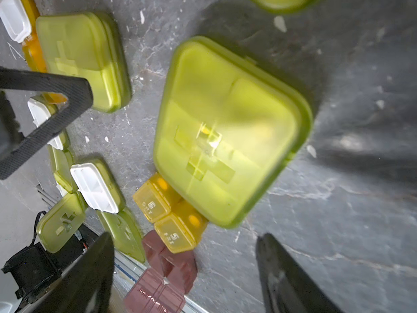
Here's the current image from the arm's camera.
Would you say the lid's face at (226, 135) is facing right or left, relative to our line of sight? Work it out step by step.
Normal (right, down, forward): [-0.55, 0.45, -0.71]
Result: left
